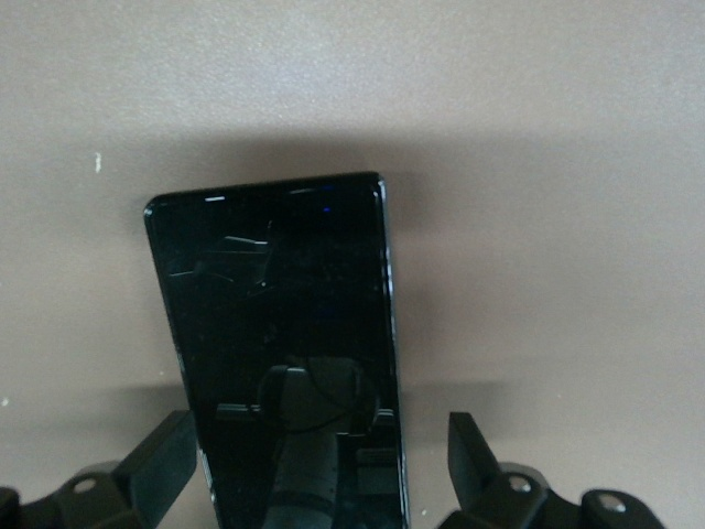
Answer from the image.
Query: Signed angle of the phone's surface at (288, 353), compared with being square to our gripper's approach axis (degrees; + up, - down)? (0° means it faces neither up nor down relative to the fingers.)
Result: -10
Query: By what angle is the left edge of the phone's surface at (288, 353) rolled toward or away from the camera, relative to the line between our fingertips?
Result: 2° toward
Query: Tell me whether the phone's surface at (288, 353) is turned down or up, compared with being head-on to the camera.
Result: down
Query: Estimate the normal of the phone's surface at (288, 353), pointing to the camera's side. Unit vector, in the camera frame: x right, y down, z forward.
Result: (0.03, 0.28, -0.96)
